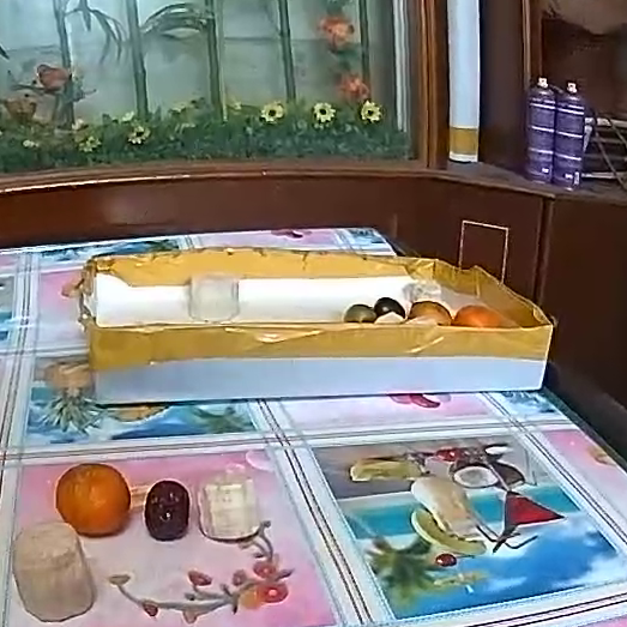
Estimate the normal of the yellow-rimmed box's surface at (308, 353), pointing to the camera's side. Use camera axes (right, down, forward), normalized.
[0.25, 0.45, -0.86]
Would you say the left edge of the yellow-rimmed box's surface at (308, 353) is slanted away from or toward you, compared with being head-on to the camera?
Toward.
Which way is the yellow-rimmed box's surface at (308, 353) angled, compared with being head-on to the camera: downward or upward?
Down.
